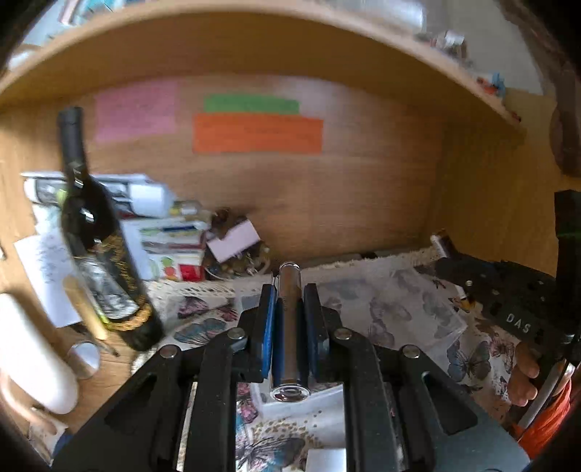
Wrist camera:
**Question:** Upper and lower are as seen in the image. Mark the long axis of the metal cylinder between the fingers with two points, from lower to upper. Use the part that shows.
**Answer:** (291, 402) and (290, 262)

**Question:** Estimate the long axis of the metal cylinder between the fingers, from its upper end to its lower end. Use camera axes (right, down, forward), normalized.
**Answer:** [0.00, 0.44, -0.90]

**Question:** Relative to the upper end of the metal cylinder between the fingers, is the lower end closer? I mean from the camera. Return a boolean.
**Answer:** True

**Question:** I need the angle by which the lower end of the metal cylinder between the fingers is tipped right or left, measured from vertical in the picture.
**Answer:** 0 degrees.

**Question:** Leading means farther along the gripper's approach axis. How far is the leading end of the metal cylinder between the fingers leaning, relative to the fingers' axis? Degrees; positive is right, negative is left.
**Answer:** 0

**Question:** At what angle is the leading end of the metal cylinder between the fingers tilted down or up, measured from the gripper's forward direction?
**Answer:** 11 degrees up.

